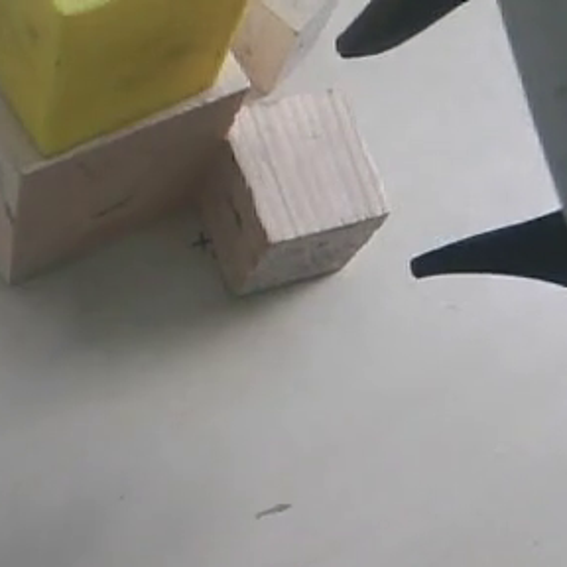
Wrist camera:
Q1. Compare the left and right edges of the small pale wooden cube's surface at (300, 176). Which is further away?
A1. right

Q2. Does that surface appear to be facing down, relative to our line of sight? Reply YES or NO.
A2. NO

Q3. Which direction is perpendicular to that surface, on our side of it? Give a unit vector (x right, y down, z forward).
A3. x=0.33, y=-0.39, z=-0.86

